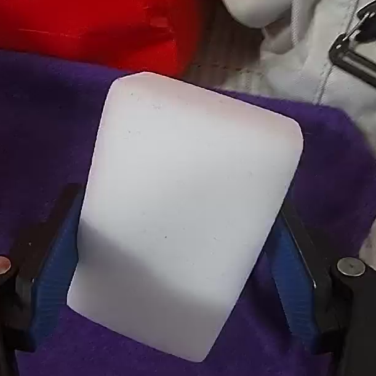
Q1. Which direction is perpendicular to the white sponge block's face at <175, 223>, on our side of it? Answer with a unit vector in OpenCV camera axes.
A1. [-0.21, 0.31, -0.93]

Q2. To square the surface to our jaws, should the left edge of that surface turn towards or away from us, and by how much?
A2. turn it towards us by 14°

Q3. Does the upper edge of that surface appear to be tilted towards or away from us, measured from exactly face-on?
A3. towards us

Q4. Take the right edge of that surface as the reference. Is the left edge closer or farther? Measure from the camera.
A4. farther

